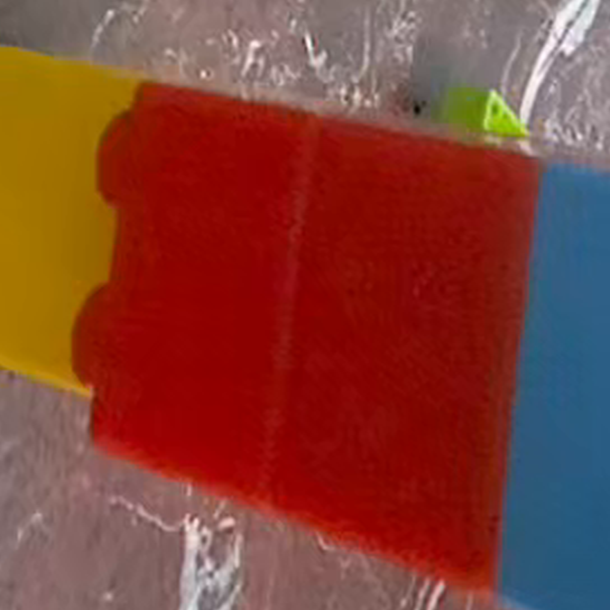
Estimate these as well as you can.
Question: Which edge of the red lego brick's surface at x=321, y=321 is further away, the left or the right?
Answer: left

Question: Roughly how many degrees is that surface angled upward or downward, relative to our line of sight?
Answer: up by 1°

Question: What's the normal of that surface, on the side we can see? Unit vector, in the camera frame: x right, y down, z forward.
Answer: x=-0.51, y=-0.03, z=-0.86

